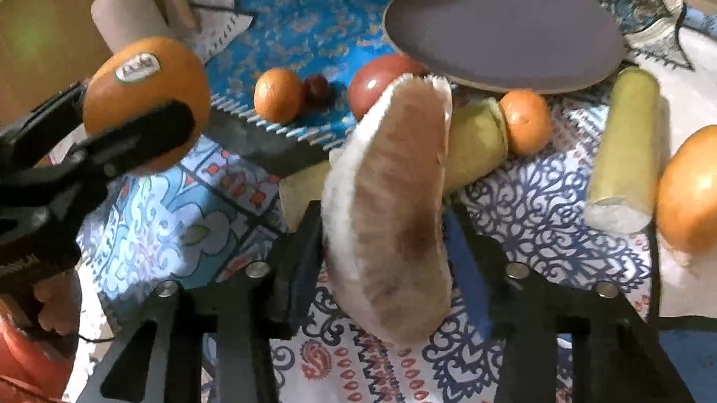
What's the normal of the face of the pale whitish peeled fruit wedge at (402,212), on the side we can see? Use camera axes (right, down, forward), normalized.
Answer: (0.49, -0.03, -0.87)
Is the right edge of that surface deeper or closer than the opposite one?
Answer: Deeper
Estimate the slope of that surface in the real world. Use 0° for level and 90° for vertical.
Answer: 50°
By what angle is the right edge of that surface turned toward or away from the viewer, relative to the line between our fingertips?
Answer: Away by 34°
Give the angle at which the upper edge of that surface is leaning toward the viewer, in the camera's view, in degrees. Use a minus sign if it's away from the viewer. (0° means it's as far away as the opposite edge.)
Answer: -1
